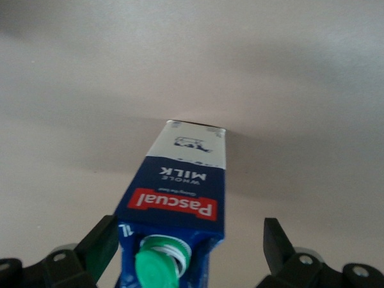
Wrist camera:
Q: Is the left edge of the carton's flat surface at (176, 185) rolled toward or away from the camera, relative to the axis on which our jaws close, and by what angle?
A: Toward by 10 deg.
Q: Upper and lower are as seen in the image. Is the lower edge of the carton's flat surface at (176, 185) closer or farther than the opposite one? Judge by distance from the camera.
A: Closer.
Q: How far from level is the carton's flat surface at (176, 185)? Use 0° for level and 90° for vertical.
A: 90 deg.
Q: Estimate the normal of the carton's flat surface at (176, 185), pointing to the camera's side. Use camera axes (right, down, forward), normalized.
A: (0.13, -0.90, -0.41)
